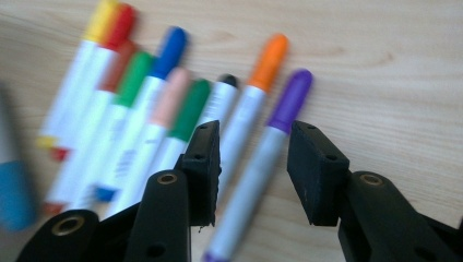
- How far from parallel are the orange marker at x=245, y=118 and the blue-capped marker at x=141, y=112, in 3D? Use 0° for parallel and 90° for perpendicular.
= 5°
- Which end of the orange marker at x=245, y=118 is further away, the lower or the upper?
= the upper end
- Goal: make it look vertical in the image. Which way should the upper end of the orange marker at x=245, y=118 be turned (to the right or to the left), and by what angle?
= turn it to the left by 22°
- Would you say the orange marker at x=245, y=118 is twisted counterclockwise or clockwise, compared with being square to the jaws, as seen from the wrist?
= clockwise
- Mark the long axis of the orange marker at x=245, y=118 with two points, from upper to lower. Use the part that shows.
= x=279, y=33 and x=211, y=199
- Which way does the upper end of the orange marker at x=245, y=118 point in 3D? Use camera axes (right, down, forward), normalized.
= (0.38, -0.91, 0.17)
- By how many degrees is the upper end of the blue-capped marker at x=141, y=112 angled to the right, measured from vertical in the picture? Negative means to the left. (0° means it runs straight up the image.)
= 25
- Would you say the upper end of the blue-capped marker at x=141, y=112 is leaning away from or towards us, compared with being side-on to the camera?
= away from us
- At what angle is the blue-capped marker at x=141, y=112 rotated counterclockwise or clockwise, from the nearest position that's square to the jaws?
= clockwise by 22°
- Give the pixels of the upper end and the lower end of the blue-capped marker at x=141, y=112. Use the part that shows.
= x=181, y=28 and x=101, y=200
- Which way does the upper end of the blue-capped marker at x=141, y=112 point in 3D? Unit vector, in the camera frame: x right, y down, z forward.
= (0.33, -0.91, 0.23)
